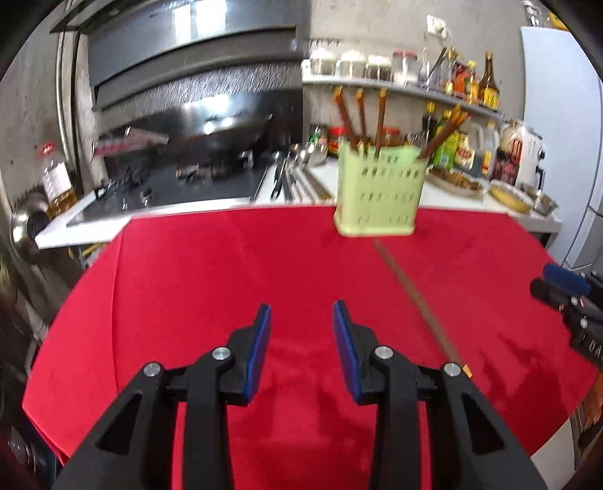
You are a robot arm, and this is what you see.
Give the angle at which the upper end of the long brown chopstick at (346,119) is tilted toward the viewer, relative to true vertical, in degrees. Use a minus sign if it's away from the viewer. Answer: 35
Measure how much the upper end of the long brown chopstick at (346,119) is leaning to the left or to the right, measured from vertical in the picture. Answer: 17° left
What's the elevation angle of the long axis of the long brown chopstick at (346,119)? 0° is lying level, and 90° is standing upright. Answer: 53°
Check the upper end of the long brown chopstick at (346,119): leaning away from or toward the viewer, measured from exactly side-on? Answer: toward
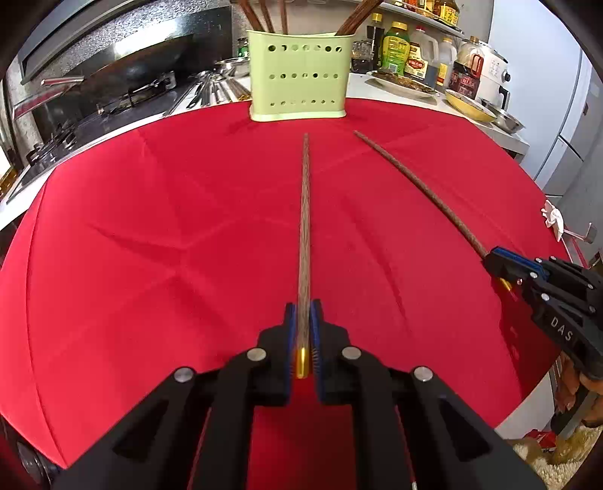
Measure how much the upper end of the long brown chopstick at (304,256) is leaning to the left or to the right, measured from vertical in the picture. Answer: 1° right
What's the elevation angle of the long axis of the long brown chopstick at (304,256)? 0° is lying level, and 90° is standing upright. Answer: 2°
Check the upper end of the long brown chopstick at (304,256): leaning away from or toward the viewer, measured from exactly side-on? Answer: away
